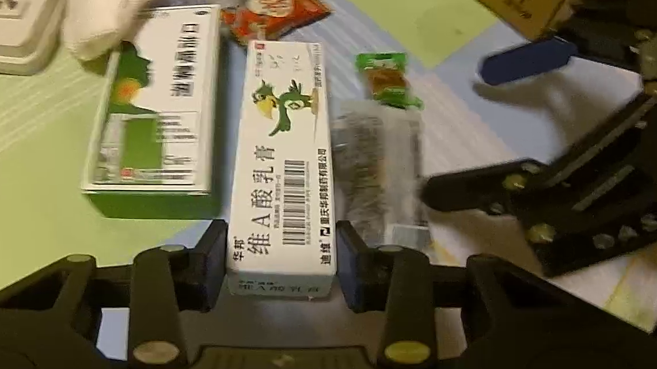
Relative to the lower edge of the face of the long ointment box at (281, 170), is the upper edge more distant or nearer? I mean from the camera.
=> More distant
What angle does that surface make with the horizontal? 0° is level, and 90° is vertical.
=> 5 degrees
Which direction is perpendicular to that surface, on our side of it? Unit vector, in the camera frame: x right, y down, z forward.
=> [0.10, -0.46, -0.88]
